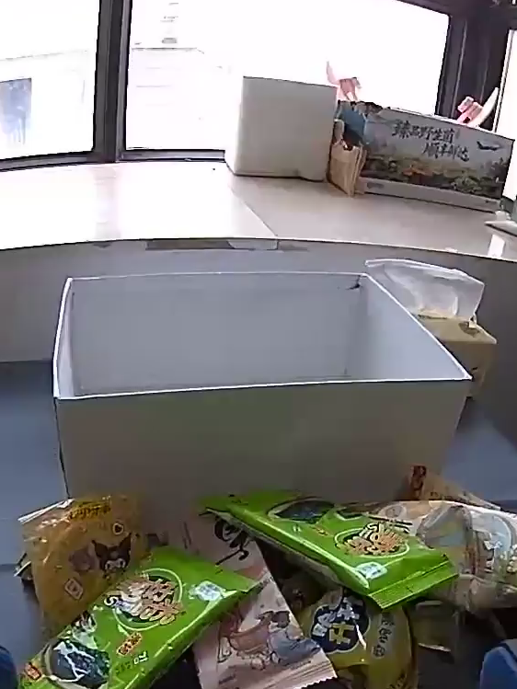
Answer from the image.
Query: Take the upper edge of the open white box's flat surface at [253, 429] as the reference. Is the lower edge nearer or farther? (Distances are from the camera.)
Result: Farther.
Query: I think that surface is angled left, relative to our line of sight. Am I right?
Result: No.
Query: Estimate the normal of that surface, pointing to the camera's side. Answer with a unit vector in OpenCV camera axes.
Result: (0.24, 0.45, -0.86)
